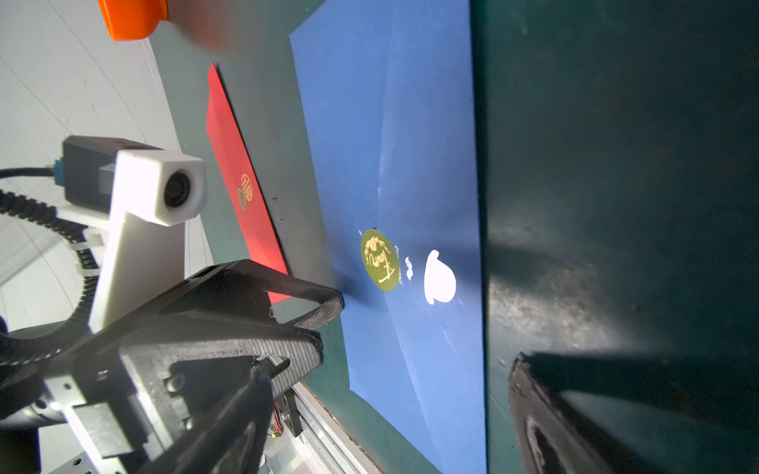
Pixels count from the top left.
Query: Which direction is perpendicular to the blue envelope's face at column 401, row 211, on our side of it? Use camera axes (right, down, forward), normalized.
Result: (-0.73, 0.26, -0.63)
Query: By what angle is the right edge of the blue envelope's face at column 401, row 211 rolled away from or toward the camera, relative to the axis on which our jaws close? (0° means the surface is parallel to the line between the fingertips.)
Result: Toward by 45 degrees
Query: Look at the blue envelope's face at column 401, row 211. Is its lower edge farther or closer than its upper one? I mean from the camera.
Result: Farther
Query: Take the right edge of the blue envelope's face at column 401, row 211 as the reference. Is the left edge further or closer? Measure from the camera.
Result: Further
